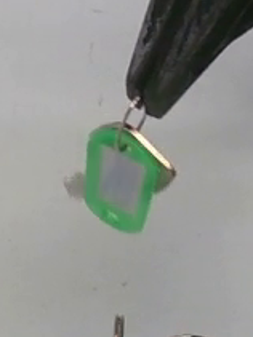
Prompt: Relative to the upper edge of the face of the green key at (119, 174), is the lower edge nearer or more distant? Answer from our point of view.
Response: More distant

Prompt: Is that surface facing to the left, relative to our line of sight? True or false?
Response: True

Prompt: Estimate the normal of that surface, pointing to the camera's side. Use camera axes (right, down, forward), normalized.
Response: x=-0.46, y=0.50, z=-0.73

